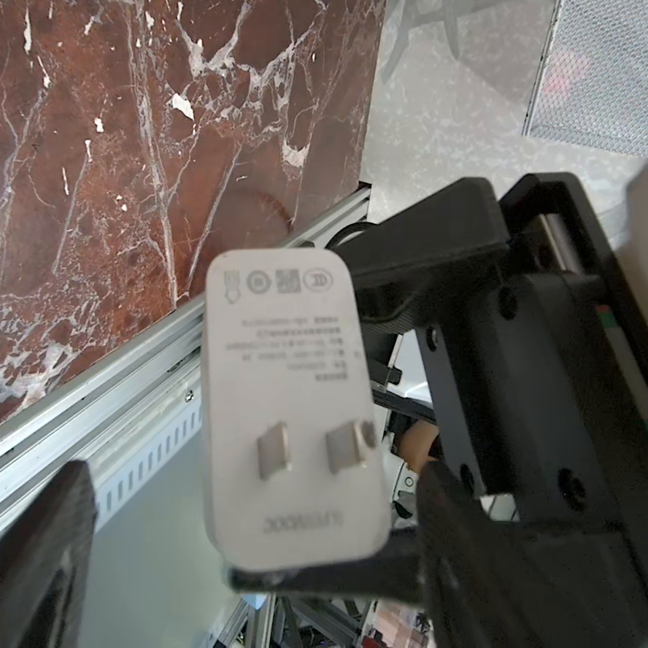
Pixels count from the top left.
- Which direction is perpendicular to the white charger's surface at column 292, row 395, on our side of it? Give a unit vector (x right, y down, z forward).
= (0.23, -0.31, -0.92)
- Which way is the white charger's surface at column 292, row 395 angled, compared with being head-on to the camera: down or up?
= up
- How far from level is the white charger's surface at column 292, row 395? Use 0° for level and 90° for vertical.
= 68 degrees
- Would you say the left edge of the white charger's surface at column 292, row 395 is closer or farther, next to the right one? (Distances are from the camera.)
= closer
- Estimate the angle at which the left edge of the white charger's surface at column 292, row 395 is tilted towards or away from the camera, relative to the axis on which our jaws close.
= towards by 6 degrees
